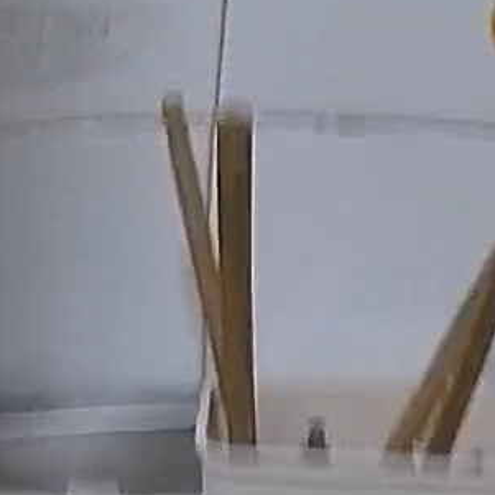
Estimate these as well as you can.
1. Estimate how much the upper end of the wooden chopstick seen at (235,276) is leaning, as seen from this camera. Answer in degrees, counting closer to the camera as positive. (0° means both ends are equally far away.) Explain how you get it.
Ends: upper (235,108); lower (240,445)
Axis, lower to upper (right, down, forward): (-0.02, -0.82, -0.57)
Result: 38
